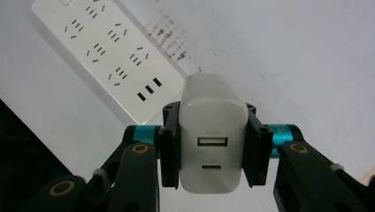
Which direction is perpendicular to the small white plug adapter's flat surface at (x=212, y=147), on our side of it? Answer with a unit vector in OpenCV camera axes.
x=0.01, y=0.30, z=-0.95
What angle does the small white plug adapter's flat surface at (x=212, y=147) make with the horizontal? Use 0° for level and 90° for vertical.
15 degrees
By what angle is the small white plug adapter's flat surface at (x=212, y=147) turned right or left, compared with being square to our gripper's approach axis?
0 degrees
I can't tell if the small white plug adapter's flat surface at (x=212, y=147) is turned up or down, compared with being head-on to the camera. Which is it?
down
